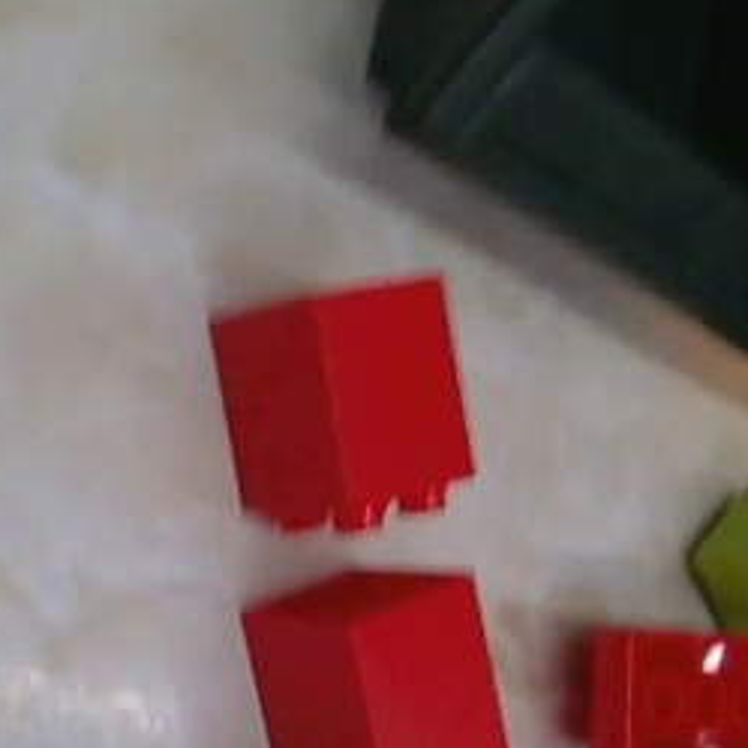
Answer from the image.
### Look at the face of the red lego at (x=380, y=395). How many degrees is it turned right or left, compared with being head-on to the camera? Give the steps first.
Normal (right, down, forward): (0.66, -0.11, -0.74)
Result: Right by 42°

